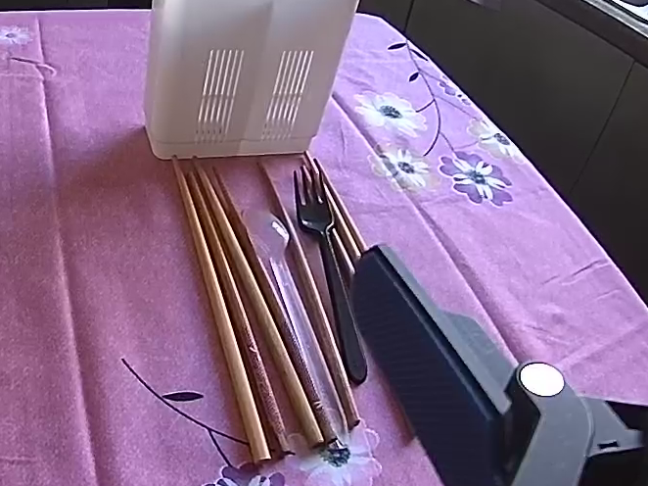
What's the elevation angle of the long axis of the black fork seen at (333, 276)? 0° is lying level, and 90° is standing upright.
2°
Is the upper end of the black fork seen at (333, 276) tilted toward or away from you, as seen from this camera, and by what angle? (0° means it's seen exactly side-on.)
Away by 36°
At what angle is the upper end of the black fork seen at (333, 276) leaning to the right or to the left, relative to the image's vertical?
Left by 15°
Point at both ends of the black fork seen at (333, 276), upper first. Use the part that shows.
(302, 168) and (360, 383)
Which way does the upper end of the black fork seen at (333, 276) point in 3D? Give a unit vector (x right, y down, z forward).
[-0.23, -0.75, 0.62]
